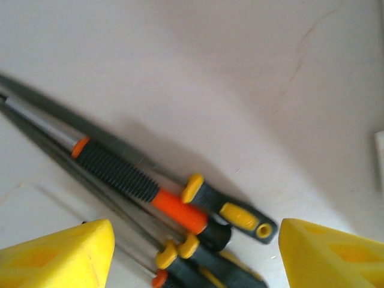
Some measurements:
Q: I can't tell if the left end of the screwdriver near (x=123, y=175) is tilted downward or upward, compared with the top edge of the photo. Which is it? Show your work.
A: Ends: left (x=0, y=94); right (x=227, y=243)
Result: Up
